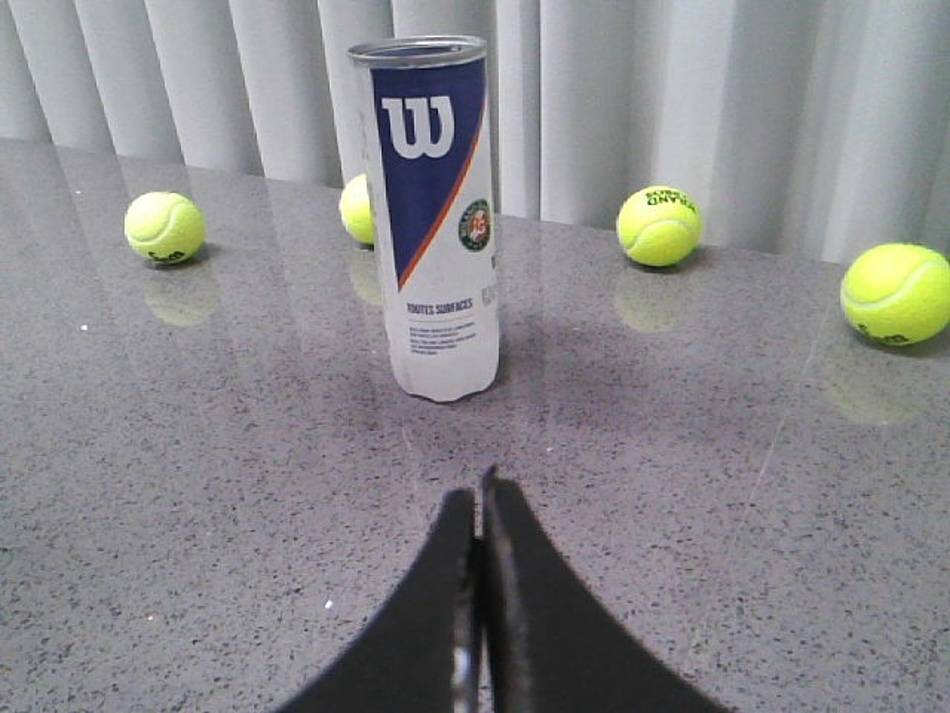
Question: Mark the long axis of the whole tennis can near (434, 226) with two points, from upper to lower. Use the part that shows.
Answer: (416, 37) and (451, 400)

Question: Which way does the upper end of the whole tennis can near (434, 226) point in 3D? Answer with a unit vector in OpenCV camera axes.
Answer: x=-0.06, y=-0.83, z=-0.56

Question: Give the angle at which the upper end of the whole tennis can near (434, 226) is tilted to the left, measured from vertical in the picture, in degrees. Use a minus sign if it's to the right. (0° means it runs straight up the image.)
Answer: 5

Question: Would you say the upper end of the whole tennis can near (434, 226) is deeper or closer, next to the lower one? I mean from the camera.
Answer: closer

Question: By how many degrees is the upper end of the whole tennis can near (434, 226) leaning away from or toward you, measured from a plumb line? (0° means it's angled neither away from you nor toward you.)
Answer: 3° toward

